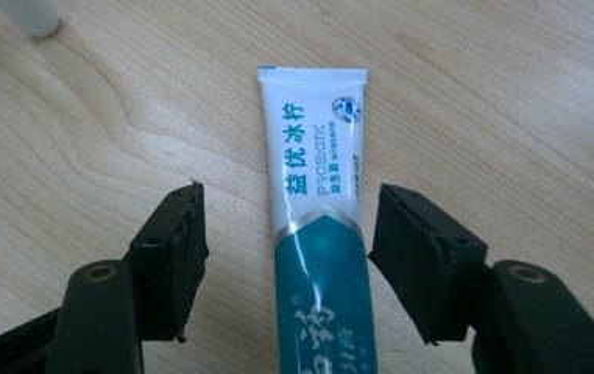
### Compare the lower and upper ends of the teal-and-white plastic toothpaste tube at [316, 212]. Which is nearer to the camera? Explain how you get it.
Ends: lower [324, 373]; upper [308, 62]
Axis, upper to lower (right, down, forward): [0.03, 0.94, -0.33]
Result: The lower end.

